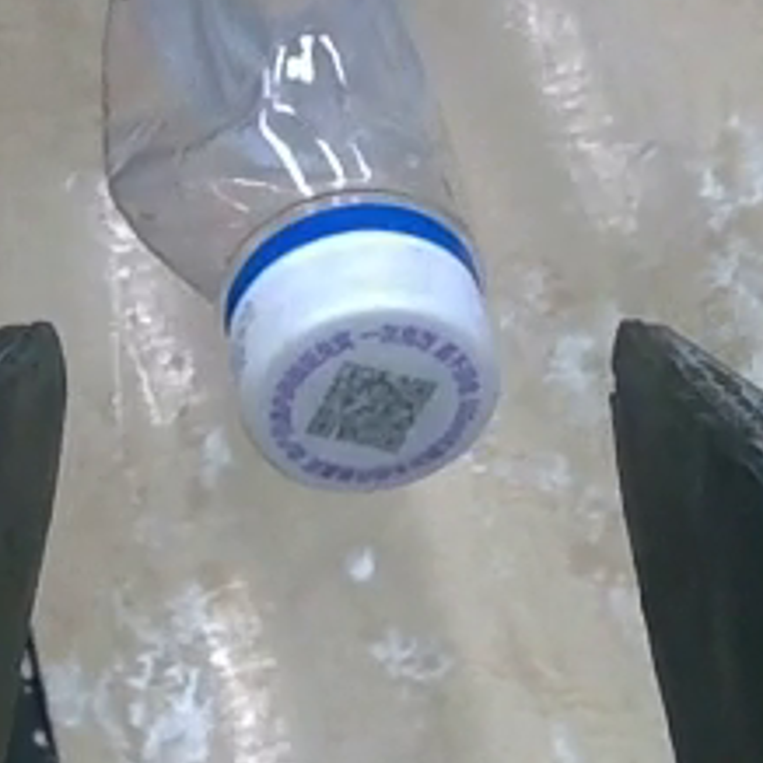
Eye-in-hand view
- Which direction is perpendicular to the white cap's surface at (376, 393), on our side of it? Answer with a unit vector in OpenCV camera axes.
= (0.17, 0.68, -0.71)
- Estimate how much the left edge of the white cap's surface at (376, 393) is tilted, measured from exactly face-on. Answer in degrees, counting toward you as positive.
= 14
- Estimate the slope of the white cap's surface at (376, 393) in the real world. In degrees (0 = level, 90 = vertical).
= 56°.
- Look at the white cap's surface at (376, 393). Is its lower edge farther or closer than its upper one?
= Farther.
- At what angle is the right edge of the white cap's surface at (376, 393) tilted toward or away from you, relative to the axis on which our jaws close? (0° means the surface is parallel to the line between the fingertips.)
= Away from me by 9°.
